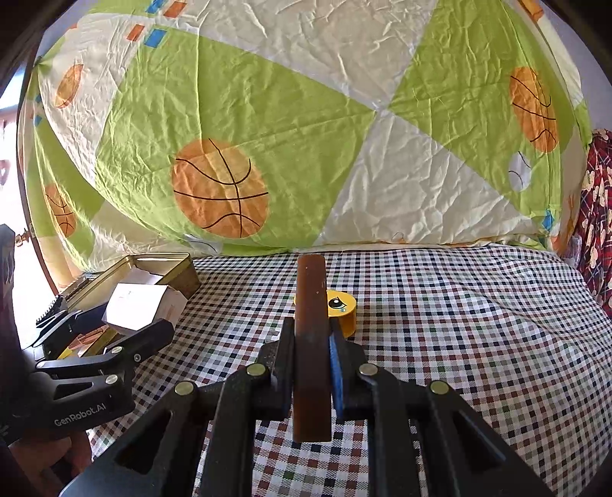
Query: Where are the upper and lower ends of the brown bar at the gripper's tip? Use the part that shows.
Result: (313, 254) and (310, 442)
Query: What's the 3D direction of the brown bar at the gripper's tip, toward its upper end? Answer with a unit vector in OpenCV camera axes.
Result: (0.03, -0.73, 0.68)
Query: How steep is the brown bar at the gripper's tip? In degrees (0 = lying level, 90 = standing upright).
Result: 21 deg
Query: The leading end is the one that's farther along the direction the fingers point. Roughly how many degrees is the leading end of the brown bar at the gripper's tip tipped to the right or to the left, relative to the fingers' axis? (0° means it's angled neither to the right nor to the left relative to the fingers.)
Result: To the right by 1 deg
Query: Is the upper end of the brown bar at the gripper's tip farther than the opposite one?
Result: Yep
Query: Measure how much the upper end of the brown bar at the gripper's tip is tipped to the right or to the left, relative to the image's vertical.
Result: To the right by 1 deg
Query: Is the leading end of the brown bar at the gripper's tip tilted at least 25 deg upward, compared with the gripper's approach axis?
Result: Yep
